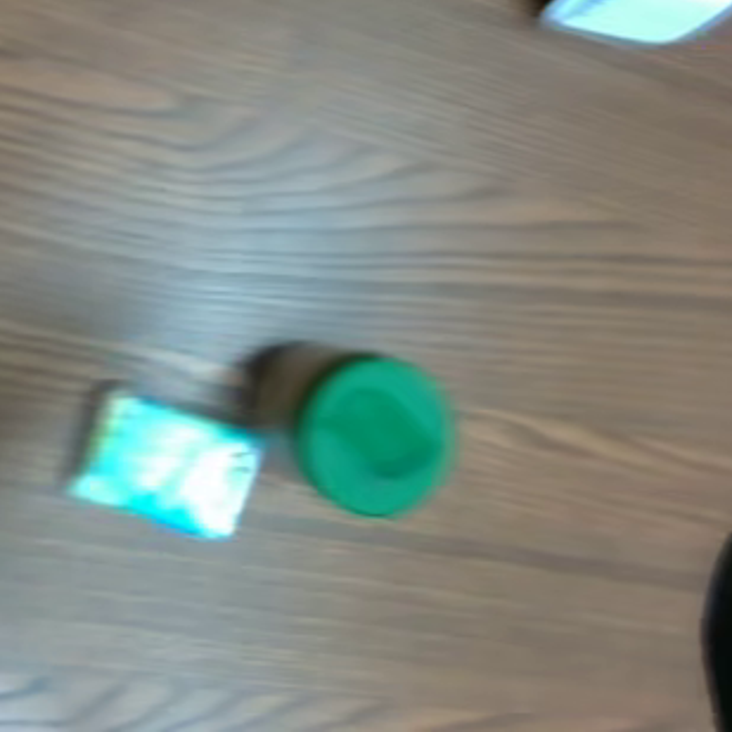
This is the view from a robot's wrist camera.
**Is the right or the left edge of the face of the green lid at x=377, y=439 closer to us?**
Left.

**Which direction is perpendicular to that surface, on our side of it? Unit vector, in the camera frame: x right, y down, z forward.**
x=0.35, y=0.06, z=-0.94

